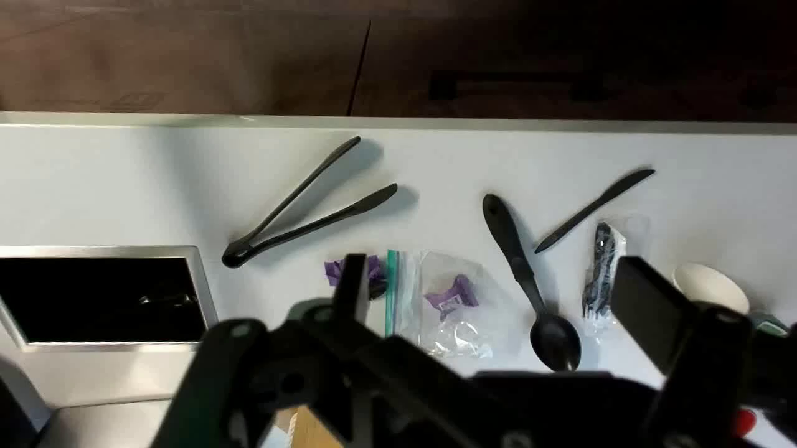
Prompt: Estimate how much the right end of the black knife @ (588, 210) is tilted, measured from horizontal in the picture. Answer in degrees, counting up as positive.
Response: 37

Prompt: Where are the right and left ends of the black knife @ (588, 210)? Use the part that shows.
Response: (649, 164) and (533, 252)

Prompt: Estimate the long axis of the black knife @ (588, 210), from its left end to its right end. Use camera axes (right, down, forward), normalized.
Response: x=0.68, y=-0.63, z=-0.38

